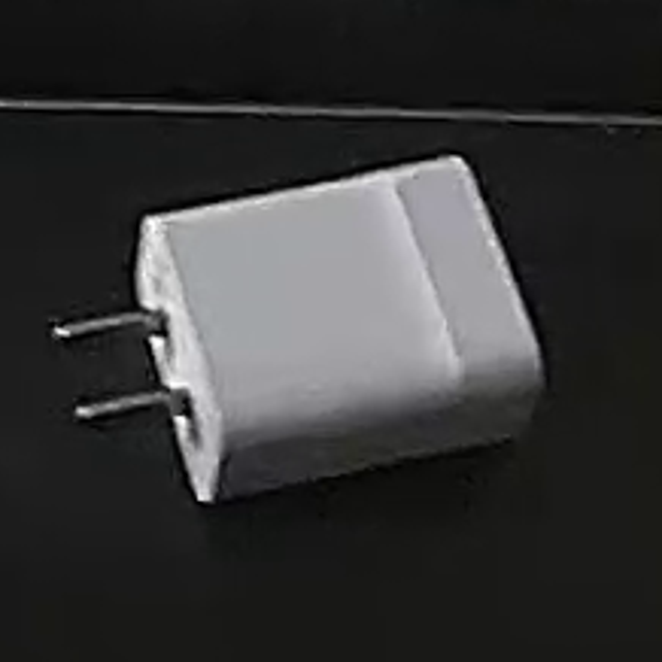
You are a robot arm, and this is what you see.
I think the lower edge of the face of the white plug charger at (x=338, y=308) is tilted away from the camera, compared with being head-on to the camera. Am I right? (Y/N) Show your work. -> Normal (right, down, forward): x=0.13, y=-0.51, z=-0.85
Result: N
